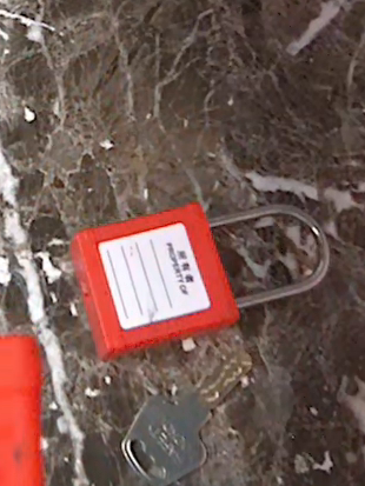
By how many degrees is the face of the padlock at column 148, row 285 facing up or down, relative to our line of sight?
12 degrees up

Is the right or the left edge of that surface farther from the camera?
Right

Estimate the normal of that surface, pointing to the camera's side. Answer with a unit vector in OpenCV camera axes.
x=0.23, y=-0.26, z=-0.94

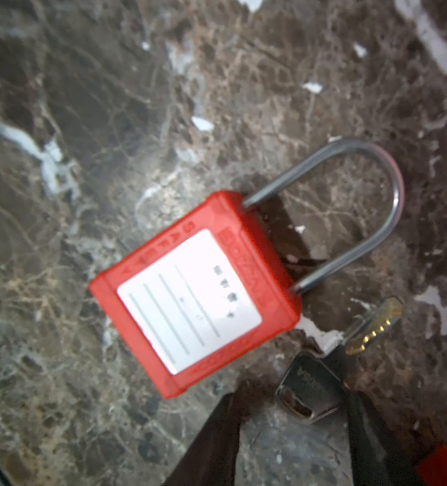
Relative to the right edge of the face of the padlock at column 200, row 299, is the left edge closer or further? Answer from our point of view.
Further

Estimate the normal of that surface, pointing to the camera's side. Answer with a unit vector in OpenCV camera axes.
x=-0.30, y=0.16, z=-0.94

